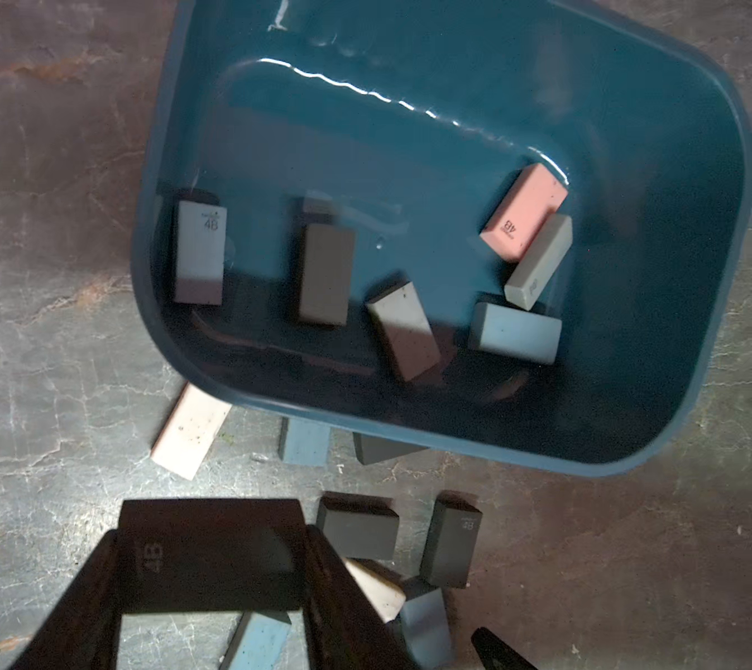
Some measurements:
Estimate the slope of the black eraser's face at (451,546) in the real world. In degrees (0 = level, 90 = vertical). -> 1 degree
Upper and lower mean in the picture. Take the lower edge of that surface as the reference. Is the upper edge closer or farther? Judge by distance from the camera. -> closer
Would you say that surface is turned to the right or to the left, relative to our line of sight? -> right
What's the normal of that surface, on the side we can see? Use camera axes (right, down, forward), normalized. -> [0.50, 0.10, -0.86]
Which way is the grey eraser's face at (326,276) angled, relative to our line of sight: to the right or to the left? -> right
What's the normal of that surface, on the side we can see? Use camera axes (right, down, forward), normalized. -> [0.51, 0.08, -0.86]
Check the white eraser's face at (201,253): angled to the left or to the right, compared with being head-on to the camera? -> right
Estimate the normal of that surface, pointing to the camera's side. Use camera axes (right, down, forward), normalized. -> [0.69, 0.12, -0.71]
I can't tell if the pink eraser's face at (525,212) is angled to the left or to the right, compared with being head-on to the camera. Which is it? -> right
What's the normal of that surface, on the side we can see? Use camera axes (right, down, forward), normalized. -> [0.50, 0.07, -0.86]
